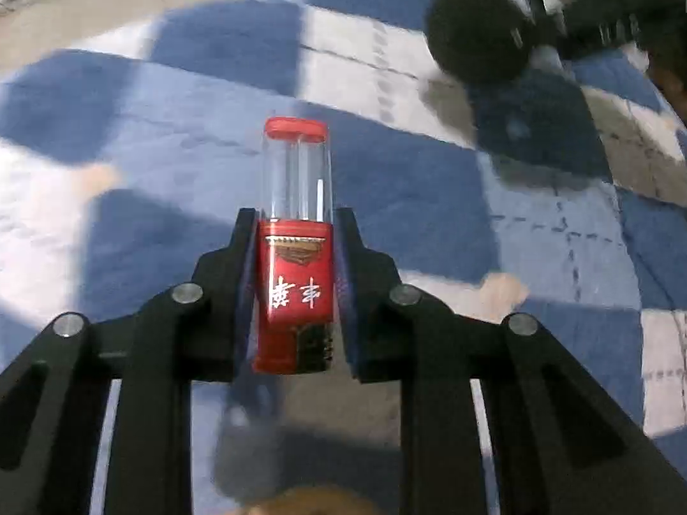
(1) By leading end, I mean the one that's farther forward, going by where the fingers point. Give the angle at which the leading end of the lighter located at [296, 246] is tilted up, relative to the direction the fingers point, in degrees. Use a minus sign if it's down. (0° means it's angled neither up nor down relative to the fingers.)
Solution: 45
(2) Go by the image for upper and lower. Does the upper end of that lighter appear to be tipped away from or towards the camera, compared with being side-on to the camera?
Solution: Away from the camera
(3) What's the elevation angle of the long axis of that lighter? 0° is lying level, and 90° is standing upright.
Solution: 6°
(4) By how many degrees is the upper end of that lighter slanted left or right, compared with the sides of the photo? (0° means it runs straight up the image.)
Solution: 0°
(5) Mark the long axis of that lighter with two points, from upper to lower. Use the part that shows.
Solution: [296, 117] and [296, 374]
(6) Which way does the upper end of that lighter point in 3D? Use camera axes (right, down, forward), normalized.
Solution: [-0.04, -0.99, 0.16]
